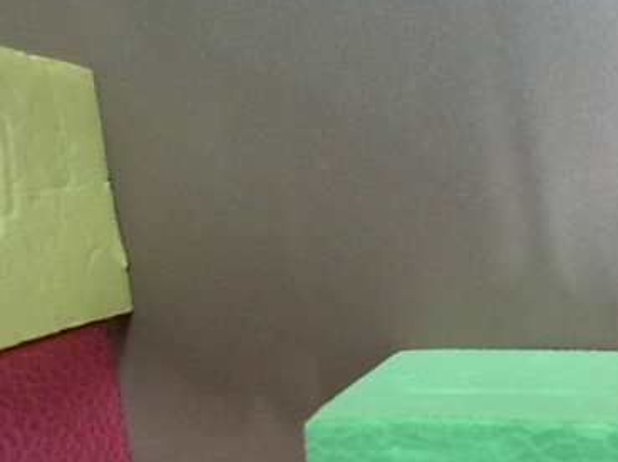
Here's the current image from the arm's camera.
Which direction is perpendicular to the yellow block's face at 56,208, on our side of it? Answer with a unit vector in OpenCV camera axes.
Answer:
(0.93, -0.10, -0.36)
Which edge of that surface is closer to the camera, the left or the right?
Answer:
the left edge
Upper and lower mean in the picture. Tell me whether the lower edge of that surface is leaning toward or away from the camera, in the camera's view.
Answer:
toward the camera
